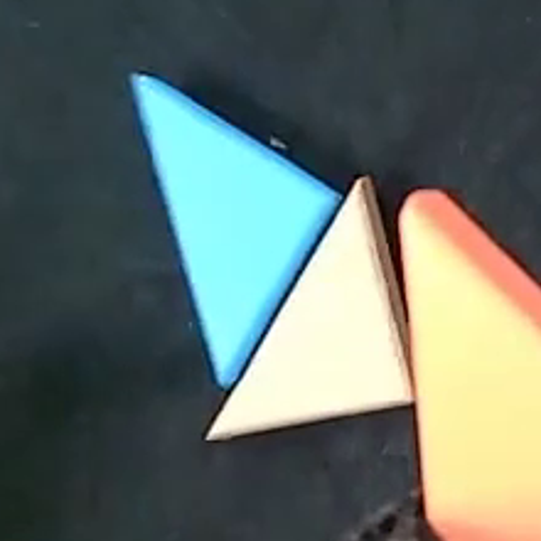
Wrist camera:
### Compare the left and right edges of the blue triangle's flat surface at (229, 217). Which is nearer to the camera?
Right.

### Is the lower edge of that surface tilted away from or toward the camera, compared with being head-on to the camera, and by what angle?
Away by 1°.

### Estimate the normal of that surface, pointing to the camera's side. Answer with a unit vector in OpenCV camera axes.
(-0.42, 0.06, -0.91)

